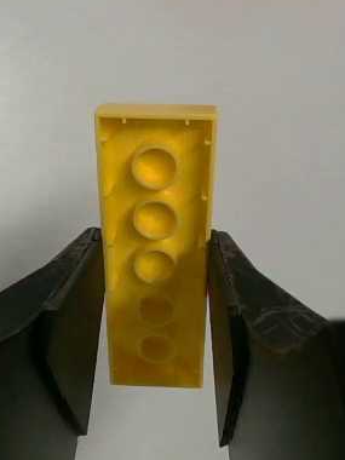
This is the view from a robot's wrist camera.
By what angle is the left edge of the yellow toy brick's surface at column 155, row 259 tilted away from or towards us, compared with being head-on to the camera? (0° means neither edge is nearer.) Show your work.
Normal (right, down, forward): [0.04, 0.48, -0.87]
Result: towards us by 1°
